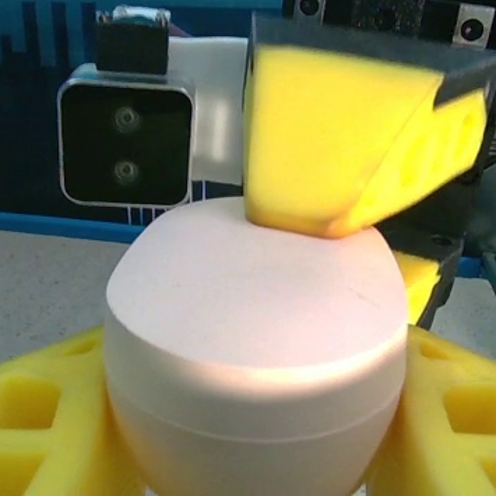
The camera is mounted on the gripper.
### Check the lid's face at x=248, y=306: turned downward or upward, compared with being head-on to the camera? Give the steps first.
Normal (right, down, forward): (0.05, -0.88, -0.48)
Result: Up.

